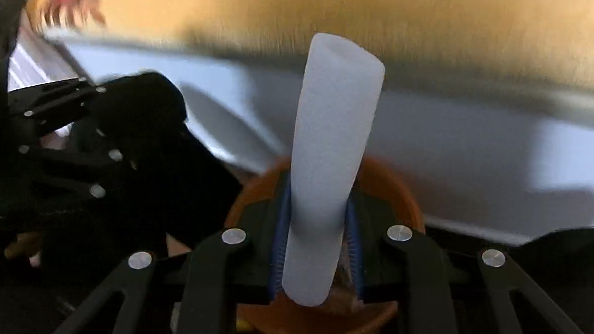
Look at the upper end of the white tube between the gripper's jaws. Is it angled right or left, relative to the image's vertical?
Right.
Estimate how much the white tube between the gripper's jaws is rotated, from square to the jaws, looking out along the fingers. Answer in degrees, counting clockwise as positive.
7
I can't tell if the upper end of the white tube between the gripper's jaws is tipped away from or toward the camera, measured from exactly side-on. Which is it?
Toward.
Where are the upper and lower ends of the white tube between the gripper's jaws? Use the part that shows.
(347, 36) and (303, 305)
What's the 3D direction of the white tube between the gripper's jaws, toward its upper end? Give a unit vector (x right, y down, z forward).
(0.10, -0.87, -0.49)
